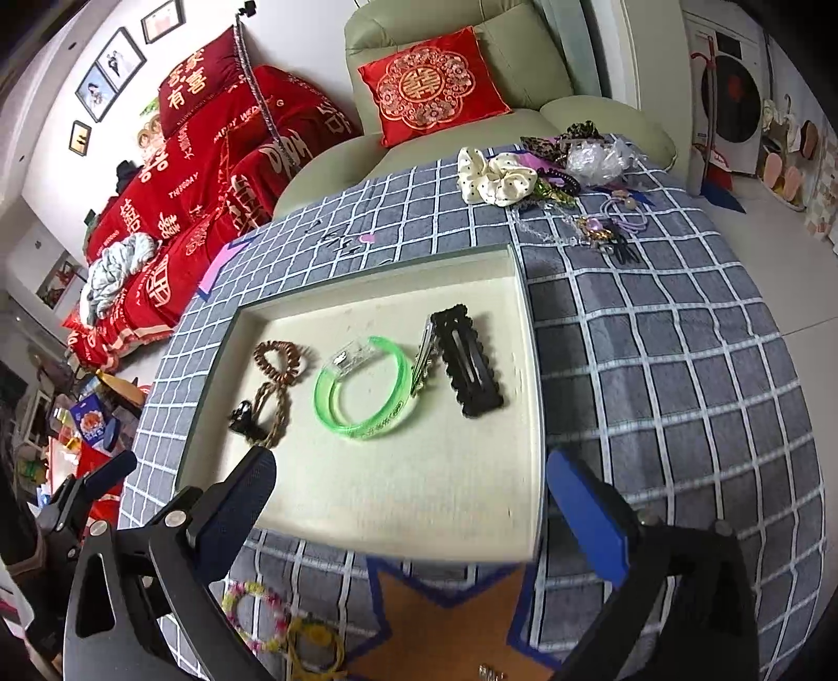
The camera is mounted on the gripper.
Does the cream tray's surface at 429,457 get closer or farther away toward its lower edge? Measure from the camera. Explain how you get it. Normal (right, down, forward): (-0.31, -0.55, -0.77)
Result: Closer
